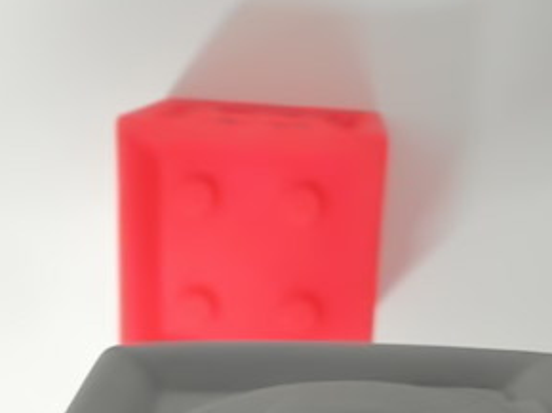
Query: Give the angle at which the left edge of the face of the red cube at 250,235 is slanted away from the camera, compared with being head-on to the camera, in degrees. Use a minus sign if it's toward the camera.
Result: 6
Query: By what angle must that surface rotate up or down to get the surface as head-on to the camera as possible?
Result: Turn it up by 13 deg.
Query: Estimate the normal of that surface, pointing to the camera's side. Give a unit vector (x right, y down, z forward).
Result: [-0.08, 0.20, -0.98]
